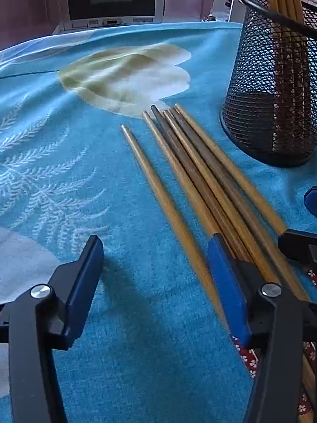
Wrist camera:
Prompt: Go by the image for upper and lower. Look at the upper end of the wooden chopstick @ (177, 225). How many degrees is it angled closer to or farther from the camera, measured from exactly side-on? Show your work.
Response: Ends: upper (124, 124); lower (230, 325)
Axis, lower to upper (right, down, forward): (-0.40, -0.80, 0.44)
Result: 26 degrees farther

